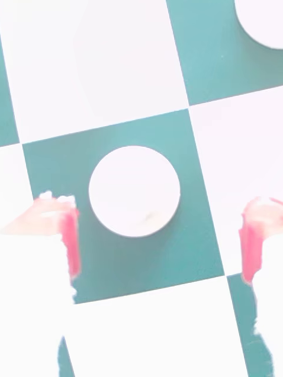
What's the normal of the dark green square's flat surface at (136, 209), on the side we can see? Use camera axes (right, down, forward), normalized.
(-0.08, 0.02, -1.00)
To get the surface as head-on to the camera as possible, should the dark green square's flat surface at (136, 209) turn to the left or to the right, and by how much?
turn it 5 degrees to the right
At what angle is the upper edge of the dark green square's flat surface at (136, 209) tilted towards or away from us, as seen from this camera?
3 degrees towards us
